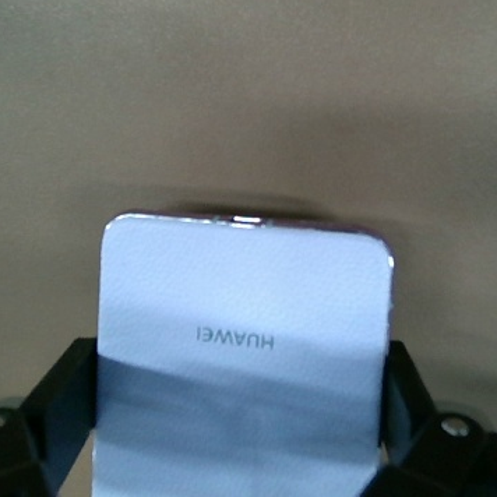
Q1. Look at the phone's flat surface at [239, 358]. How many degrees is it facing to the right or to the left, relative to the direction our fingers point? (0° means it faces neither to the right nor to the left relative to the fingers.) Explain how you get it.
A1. Normal (right, down, forward): (-0.15, 0.13, -0.98)
Fingers: (0.05, -0.27, 0.96)
Result: left by 6 deg

